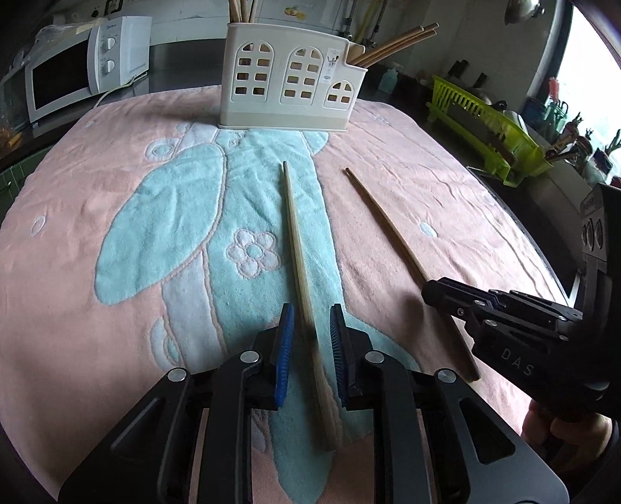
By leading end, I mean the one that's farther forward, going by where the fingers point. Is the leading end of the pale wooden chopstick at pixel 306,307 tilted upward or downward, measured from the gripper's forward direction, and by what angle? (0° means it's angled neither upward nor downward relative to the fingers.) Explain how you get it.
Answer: Ends: upper 283,161; lower 333,450
Axis, lower to upper (right, down, forward): [-0.16, -0.81, 0.57]
Fingers: [0.00, -0.27, 0.96]
Result: 39° up
